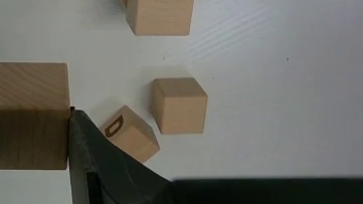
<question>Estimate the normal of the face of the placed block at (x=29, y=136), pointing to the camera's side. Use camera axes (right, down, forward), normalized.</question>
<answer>x=0.24, y=0.55, z=-0.80</answer>
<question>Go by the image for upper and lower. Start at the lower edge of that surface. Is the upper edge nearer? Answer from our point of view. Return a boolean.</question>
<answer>true</answer>
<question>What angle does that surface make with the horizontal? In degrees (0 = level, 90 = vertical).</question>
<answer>5°</answer>
